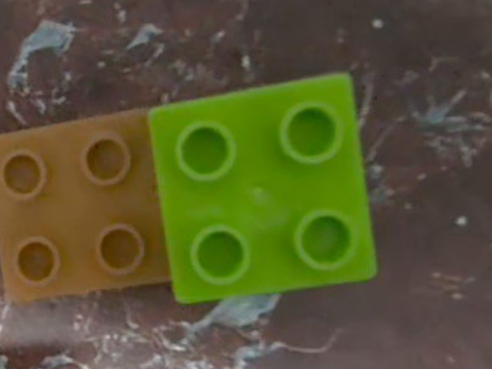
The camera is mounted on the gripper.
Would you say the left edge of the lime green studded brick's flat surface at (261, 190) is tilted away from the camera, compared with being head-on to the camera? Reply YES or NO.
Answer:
NO
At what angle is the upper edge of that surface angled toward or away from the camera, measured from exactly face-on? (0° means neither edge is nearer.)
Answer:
3 degrees toward.
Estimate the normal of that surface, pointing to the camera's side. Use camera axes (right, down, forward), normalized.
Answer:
[0.15, 0.05, -0.99]
